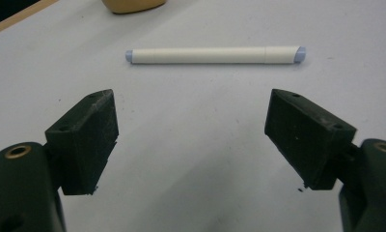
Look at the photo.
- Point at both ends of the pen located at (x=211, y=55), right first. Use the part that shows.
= (x=305, y=55) and (x=125, y=56)
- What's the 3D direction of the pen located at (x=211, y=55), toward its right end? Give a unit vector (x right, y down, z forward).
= x=0.98, y=0.07, z=-0.21
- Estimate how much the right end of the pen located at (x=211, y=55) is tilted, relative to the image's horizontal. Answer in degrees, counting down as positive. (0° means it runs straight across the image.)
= 0
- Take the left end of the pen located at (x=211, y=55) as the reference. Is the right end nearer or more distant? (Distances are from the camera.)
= nearer
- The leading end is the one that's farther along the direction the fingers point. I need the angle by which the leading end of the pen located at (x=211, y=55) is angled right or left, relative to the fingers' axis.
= 75° left
